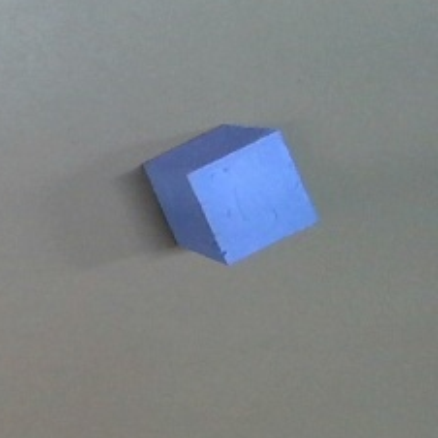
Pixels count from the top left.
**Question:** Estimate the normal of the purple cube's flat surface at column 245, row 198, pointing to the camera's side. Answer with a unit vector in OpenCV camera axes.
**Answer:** [0.45, 0.16, -0.88]

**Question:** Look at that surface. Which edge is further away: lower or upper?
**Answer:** Lower.

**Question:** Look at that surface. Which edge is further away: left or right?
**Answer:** Right.

